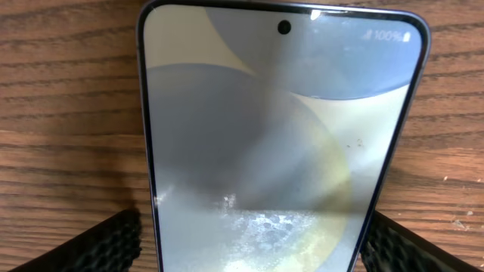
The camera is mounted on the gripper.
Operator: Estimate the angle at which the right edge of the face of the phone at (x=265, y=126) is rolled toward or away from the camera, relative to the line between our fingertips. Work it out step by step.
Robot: Normal (right, down, forward): x=-0.04, y=0.38, z=-0.92
Line between the fingertips: x=1.00, y=0.01, z=0.00
Result: Toward the camera by 2°
